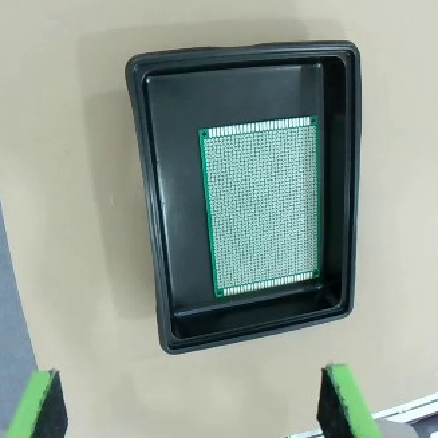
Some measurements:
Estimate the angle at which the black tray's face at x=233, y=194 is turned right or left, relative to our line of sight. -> 17 degrees right.
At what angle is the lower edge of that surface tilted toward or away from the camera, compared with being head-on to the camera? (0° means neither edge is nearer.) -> 18 degrees away.
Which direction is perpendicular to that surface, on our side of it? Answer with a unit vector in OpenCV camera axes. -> [0.25, 0.35, -0.90]
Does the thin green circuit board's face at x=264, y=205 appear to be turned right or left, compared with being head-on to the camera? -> Right.
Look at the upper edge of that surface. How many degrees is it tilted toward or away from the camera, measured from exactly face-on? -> 20 degrees toward.
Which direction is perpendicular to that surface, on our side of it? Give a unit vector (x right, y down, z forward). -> [0.24, 0.35, -0.90]
